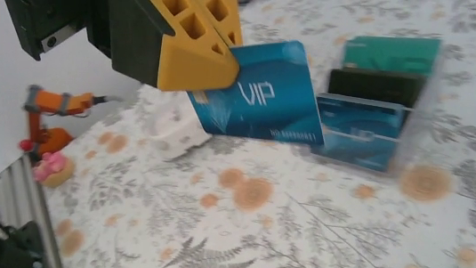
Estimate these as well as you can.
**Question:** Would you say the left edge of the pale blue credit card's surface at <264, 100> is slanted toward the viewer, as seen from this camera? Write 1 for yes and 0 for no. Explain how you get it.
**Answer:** Normal (right, down, forward): [-0.53, 0.57, -0.63]
Result: 0

